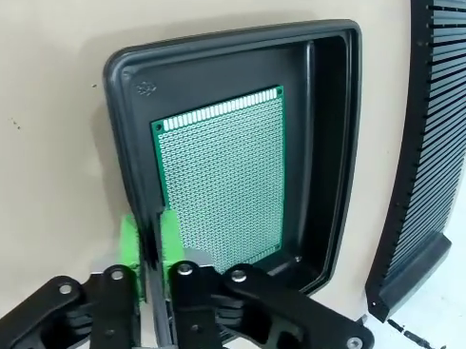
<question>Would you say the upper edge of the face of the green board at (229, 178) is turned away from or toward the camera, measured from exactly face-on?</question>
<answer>Toward.</answer>
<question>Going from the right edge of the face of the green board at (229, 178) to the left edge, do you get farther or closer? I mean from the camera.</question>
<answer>Closer.</answer>
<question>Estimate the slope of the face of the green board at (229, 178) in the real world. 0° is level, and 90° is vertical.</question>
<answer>1 degree.</answer>
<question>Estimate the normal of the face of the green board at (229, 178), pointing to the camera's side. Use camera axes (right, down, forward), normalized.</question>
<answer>[0.55, 0.40, -0.73]</answer>
